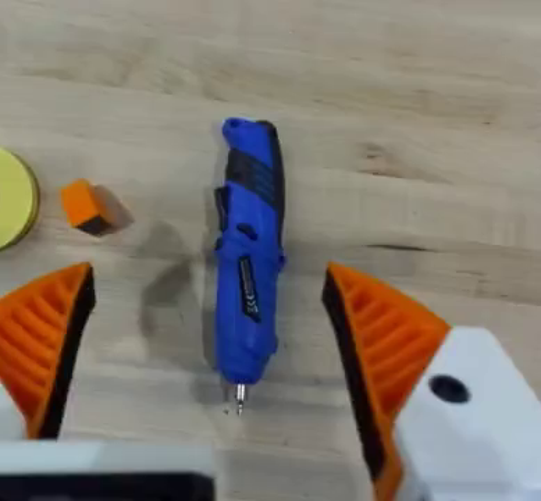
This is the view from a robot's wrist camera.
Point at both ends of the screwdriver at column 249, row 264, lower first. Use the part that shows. column 239, row 412 and column 258, row 119
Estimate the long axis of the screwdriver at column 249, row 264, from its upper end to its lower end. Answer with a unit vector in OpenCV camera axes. [-0.06, 0.99, -0.09]
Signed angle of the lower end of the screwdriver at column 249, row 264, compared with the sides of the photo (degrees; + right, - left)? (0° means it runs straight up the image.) -4
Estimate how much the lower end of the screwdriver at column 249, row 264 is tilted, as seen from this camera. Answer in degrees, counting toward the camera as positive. 4
